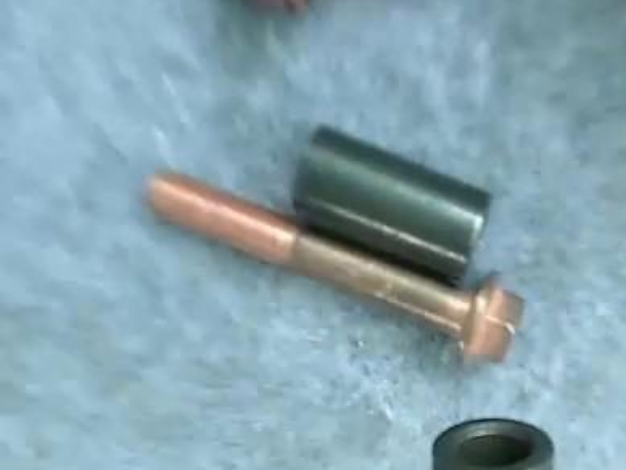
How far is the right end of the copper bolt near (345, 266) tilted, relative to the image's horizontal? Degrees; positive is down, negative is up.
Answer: 22
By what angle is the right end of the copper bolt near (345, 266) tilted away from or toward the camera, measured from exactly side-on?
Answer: toward by 14°
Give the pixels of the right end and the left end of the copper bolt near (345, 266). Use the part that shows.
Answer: (514, 334) and (148, 186)
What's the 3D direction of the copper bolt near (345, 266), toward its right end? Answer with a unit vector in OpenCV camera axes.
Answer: x=0.89, y=0.35, z=-0.28
